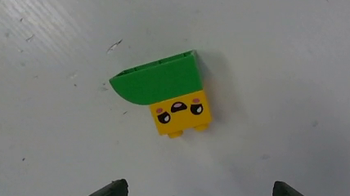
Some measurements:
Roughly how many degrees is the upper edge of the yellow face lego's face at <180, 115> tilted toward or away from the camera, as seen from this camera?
toward by 17°
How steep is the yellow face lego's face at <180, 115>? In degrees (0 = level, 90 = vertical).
0°
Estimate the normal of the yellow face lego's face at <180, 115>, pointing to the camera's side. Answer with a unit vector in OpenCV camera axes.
(-0.09, 0.24, -0.97)
